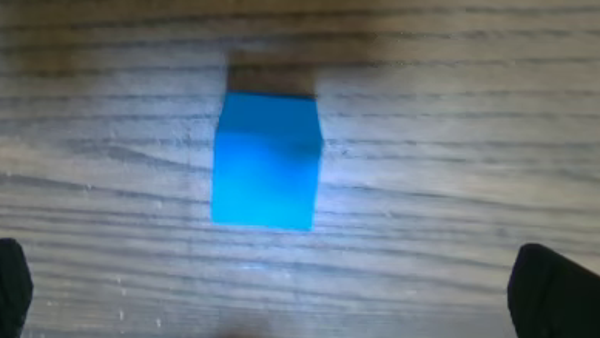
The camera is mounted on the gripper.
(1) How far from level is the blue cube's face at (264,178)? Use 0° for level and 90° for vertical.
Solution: 2 degrees
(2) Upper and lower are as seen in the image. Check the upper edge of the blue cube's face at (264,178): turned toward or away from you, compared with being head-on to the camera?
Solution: Toward me
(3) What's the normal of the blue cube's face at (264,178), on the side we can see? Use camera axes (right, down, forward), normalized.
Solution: (0.02, 0.41, -0.91)
